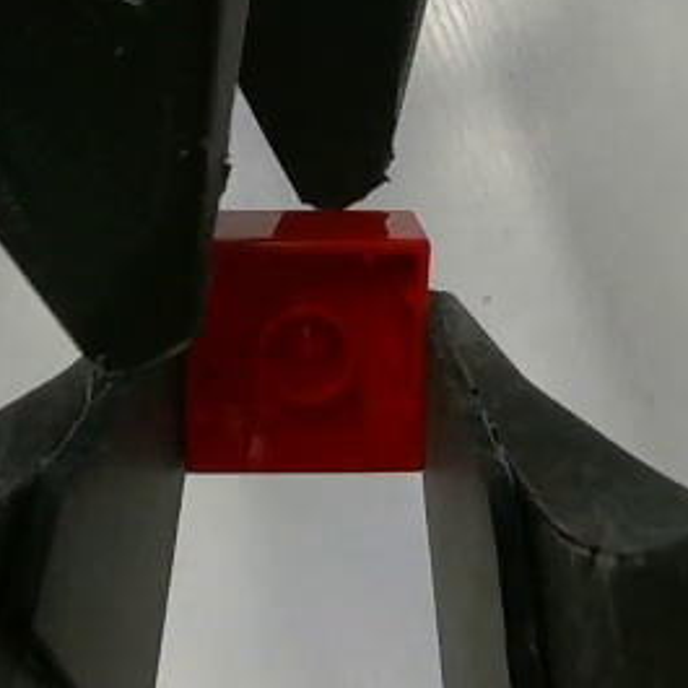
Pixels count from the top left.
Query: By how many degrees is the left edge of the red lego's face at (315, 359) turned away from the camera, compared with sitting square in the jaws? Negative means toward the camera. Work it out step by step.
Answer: Normal (right, down, forward): [0.04, 0.23, -0.97]
Line between the fingertips: [1.00, 0.00, -0.01]
Result: -3
